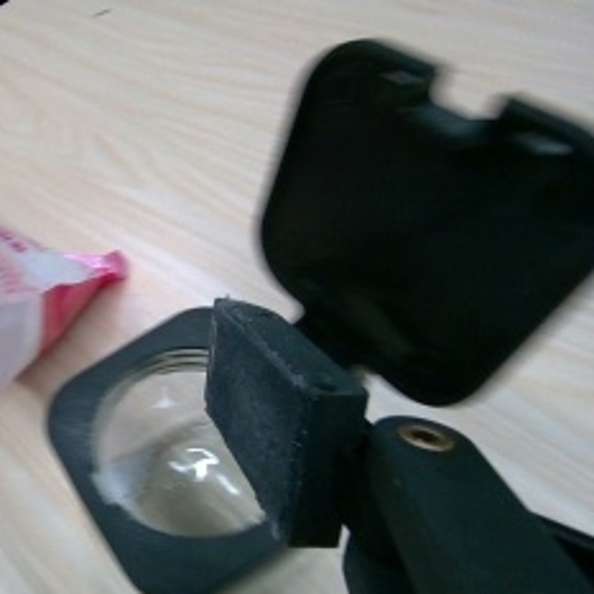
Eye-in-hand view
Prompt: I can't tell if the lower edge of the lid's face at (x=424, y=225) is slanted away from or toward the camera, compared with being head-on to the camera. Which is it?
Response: away

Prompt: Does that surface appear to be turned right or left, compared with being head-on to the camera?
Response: left

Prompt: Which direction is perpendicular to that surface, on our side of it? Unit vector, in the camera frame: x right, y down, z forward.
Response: [-0.70, 0.36, -0.62]

